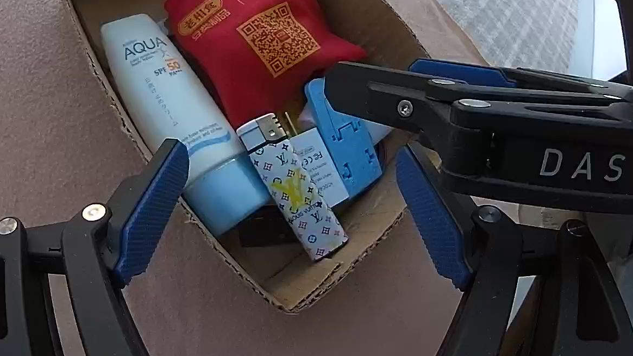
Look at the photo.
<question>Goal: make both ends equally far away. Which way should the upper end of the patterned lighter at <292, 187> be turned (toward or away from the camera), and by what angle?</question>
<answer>turn it away from the camera by 5 degrees</answer>
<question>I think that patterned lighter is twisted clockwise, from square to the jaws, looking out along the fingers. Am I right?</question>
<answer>nope</answer>
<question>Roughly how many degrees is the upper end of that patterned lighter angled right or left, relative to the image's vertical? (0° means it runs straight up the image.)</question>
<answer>left by 29 degrees</answer>
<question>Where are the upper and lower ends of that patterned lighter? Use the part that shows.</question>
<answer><255, 119> and <331, 254></answer>
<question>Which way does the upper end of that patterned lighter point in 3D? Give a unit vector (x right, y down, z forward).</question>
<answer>(-0.48, -0.87, -0.09)</answer>
